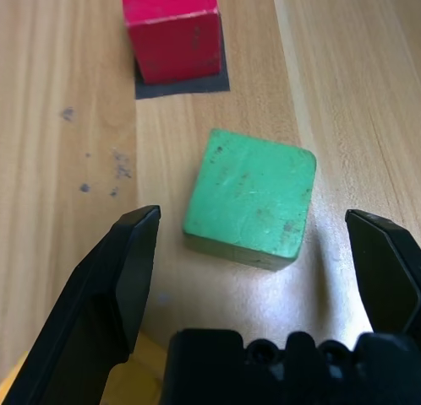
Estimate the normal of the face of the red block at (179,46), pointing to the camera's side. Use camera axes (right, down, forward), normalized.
x=0.17, y=0.92, z=-0.34
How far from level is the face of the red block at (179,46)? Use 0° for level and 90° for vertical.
90°.
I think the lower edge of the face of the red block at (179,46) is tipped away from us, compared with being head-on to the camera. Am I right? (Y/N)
Y
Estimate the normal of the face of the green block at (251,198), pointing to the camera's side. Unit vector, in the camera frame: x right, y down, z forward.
x=-0.08, y=-0.33, z=-0.94
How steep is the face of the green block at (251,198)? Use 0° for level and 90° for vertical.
1°.
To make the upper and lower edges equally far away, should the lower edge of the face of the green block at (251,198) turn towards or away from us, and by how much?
Turn it 20° away from us.
